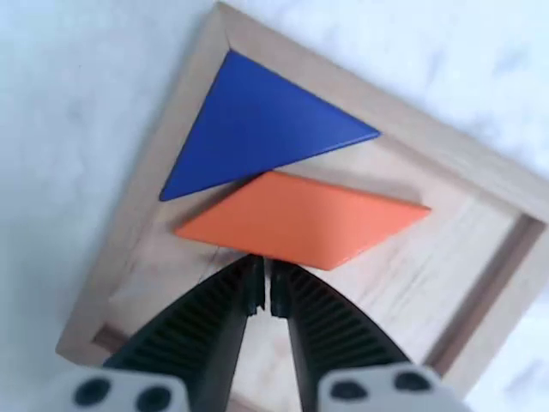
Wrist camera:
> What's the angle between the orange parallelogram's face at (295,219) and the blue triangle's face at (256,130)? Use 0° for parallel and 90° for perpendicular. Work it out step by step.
Normal (right, down, forward): (-0.06, 0.22, -0.97)
Other normal: (-0.06, 0.18, -0.98)
Result: 3 deg.
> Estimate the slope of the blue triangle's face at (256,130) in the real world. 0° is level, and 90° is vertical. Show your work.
Normal (right, down, forward): (-0.06, 0.18, -0.98)
Up: (-0.04, 0.17, -0.98)
Result: 1 deg.
